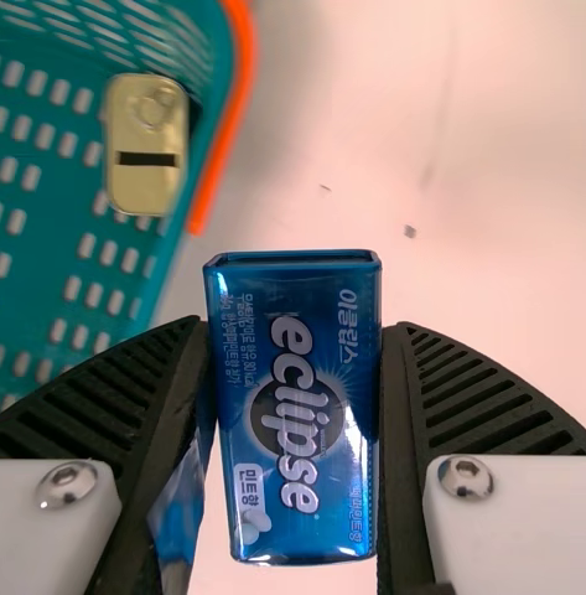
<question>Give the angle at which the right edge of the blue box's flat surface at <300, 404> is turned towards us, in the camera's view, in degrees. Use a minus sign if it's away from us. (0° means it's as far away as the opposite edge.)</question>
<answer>4</answer>
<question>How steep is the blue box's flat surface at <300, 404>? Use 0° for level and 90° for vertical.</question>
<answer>10°.</answer>
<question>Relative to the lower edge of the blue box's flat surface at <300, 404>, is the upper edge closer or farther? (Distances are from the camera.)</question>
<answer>Closer.</answer>
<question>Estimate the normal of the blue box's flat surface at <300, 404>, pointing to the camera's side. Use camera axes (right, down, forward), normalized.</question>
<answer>x=-0.08, y=0.19, z=-0.98</answer>
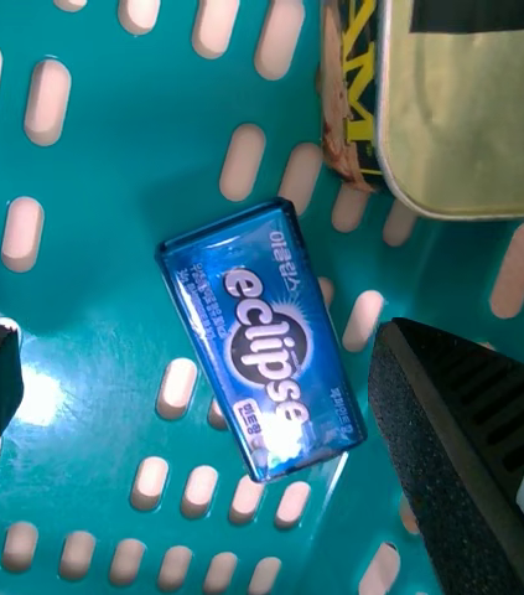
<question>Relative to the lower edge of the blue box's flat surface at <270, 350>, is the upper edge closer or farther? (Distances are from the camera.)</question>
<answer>Closer.</answer>
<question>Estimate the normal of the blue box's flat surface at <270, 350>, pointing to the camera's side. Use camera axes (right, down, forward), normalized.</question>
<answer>x=0.14, y=0.26, z=-0.95</answer>
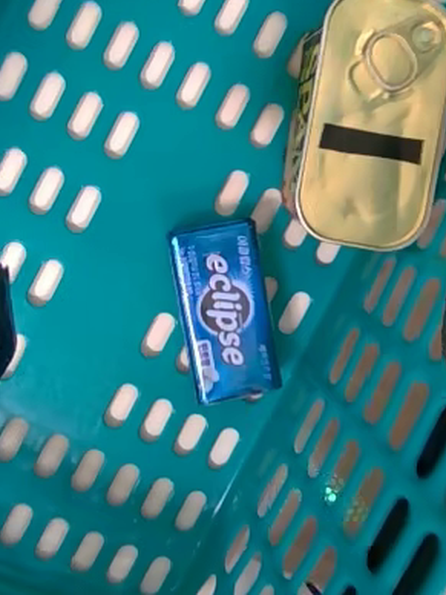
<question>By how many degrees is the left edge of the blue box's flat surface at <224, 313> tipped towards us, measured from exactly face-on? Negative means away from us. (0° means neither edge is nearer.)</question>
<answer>4</answer>
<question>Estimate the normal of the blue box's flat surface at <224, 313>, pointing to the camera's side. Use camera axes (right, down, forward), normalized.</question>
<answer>x=0.07, y=0.19, z=-0.98</answer>
